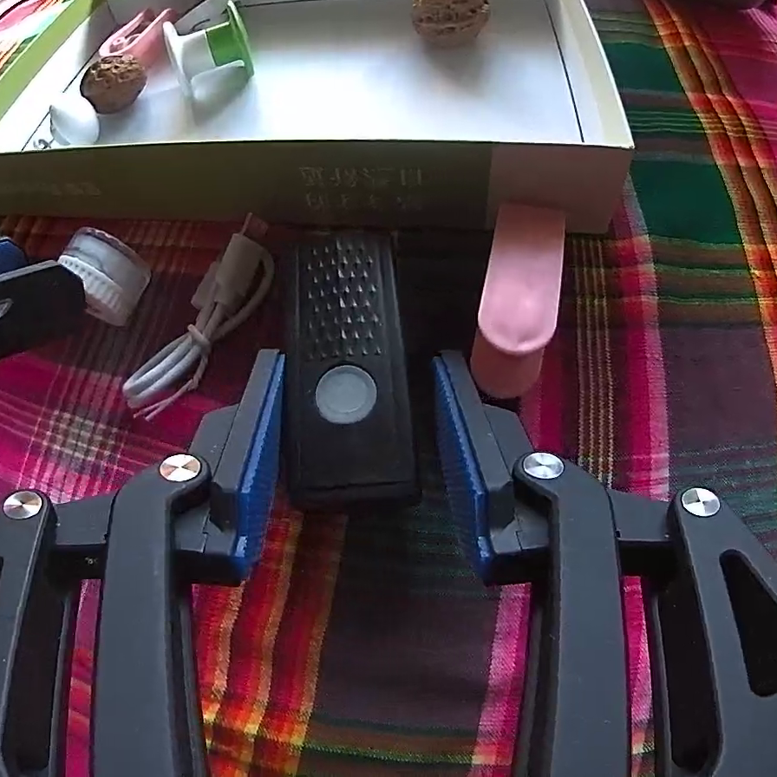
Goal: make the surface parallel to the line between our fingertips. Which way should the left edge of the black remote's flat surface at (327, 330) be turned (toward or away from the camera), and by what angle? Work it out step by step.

Normal (right, down, forward): x=-0.06, y=-0.32, z=-0.94
Line between the fingertips: x=1.00, y=-0.01, z=0.07
Result: turn it 7° toward the camera

